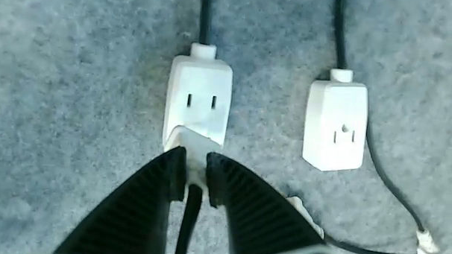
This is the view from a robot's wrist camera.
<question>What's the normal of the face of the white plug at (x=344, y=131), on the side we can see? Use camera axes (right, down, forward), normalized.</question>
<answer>(0.22, 0.33, -0.92)</answer>
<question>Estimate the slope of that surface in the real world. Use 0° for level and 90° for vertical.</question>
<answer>8 degrees</answer>
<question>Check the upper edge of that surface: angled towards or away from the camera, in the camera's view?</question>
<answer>towards the camera</answer>
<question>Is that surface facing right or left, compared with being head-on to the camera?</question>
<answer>right</answer>
